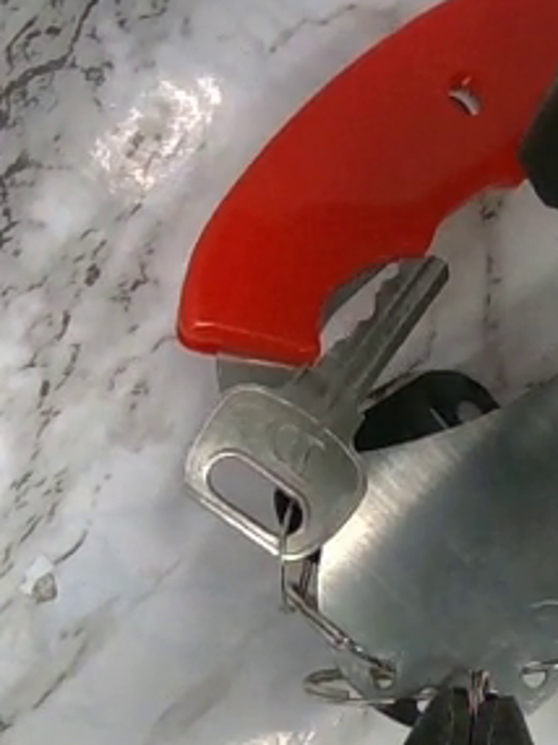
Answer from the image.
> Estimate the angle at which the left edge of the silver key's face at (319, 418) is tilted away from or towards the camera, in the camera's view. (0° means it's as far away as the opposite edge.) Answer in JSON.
{"direction": "towards", "degrees": 2}
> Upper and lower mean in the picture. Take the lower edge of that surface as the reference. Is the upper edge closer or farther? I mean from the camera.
farther
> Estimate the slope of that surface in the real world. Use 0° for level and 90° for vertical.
20°
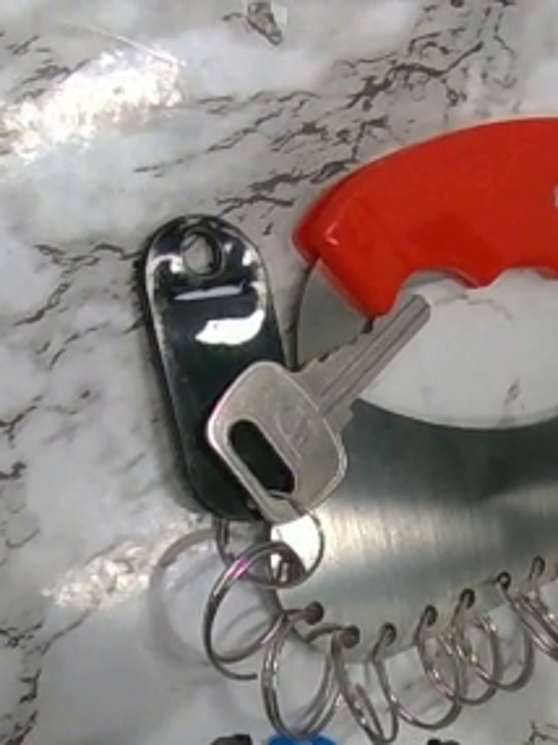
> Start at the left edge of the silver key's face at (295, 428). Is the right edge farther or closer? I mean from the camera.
farther
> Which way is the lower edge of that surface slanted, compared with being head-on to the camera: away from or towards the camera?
towards
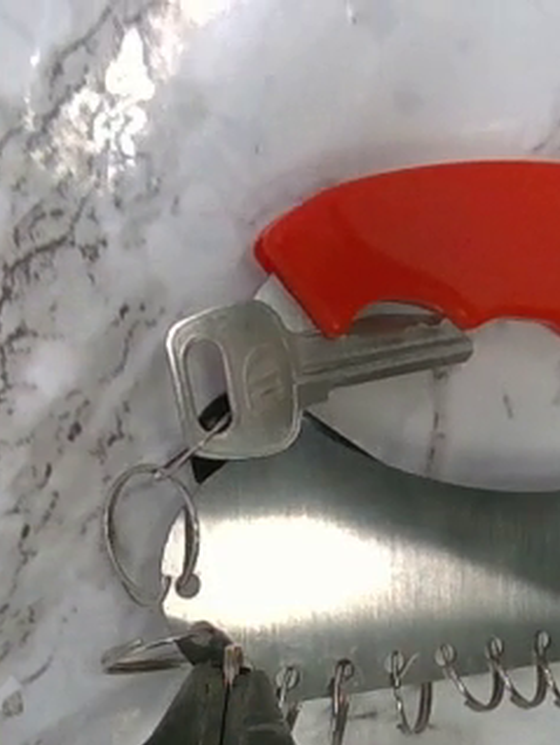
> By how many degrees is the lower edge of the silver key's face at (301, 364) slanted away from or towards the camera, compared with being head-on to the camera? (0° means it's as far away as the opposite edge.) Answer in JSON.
{"direction": "towards", "degrees": 6}
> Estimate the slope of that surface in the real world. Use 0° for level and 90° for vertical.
8°
